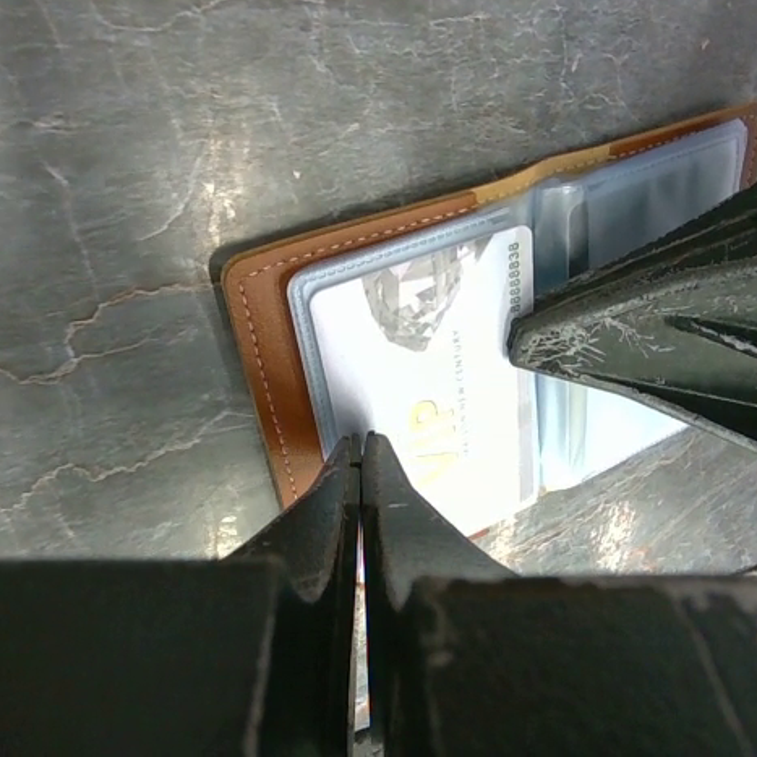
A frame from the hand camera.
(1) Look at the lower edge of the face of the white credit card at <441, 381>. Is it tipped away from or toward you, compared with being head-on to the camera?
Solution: away
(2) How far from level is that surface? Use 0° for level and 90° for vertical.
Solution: 4°
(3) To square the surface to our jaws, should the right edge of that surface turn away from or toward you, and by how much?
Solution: turn it toward me by 24°
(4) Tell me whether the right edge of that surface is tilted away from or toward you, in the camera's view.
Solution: away
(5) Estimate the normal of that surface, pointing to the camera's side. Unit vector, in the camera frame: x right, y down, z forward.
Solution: x=0.43, y=0.42, z=-0.80
